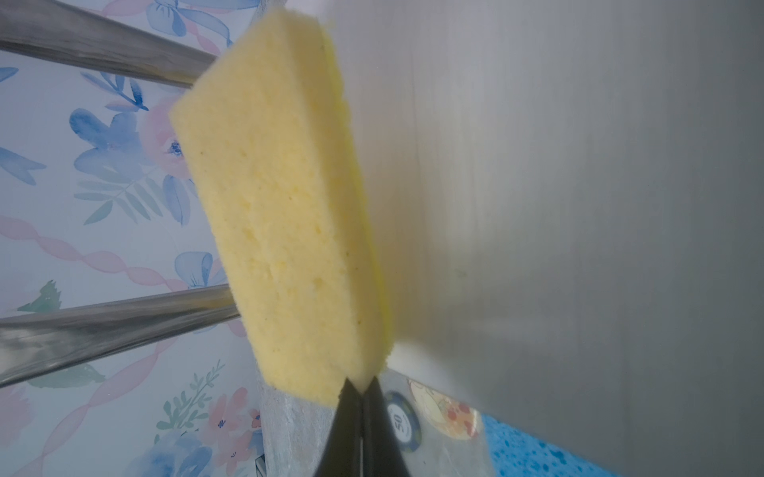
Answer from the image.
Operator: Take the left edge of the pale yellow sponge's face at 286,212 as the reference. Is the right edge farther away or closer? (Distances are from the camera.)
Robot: closer
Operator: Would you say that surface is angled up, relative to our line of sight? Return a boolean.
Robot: false
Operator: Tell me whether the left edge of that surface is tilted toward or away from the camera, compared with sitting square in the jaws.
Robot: away from the camera
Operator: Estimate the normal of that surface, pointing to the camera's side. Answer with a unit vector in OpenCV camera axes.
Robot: [-0.47, 0.28, -0.84]
